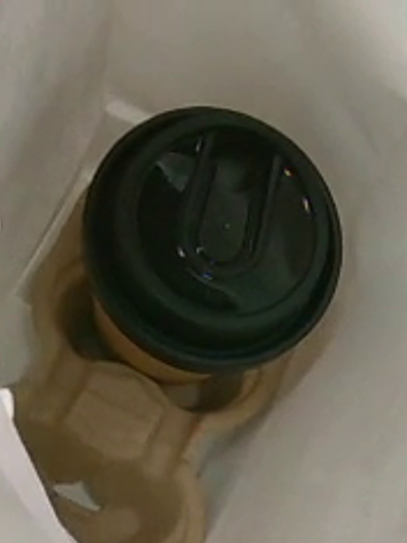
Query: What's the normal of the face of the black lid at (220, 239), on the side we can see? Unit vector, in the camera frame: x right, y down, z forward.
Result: (0.18, -0.32, -0.93)
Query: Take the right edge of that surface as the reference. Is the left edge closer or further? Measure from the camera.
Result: closer
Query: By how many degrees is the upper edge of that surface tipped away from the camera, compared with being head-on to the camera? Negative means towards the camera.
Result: 21
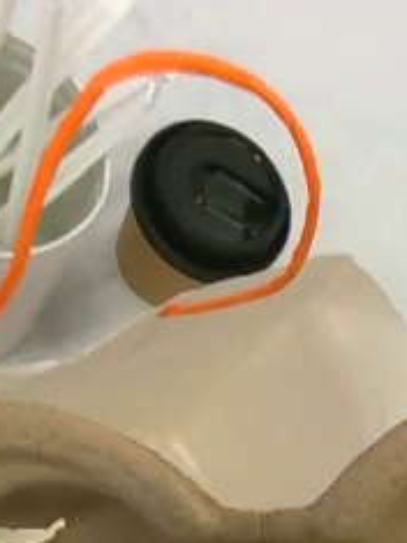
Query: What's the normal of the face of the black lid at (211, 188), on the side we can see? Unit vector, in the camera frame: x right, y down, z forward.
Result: (0.33, -0.40, -0.86)
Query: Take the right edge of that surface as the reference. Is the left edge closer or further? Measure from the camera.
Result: closer
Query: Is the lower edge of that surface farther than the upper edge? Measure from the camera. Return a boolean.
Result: false
